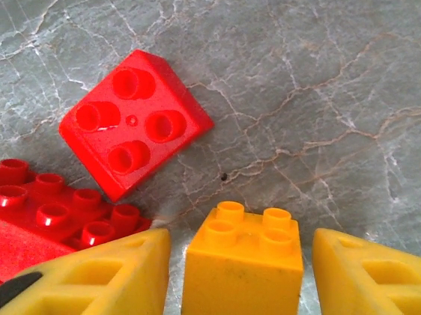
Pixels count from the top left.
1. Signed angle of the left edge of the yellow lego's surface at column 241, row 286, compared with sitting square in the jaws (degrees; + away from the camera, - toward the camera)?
7
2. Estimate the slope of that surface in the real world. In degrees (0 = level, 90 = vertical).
1°.
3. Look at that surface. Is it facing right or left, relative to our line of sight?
Left.
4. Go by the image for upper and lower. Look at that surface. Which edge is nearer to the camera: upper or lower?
Upper.
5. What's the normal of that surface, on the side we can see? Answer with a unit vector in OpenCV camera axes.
[-0.23, 0.18, -0.96]
